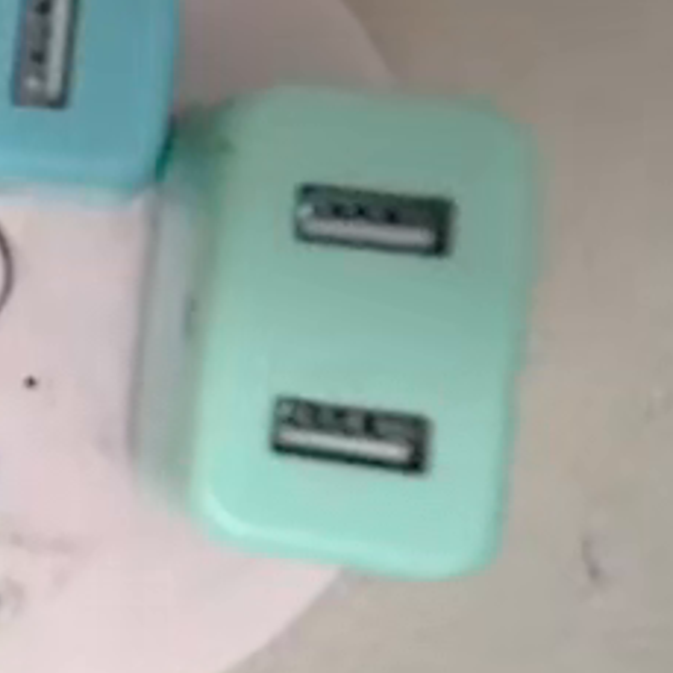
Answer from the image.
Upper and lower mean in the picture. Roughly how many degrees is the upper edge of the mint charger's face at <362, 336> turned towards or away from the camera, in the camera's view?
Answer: 3° towards.
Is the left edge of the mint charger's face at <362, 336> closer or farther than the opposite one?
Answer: Closer.
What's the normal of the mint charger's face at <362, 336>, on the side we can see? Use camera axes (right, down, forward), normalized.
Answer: [0.18, 0.05, -0.98]
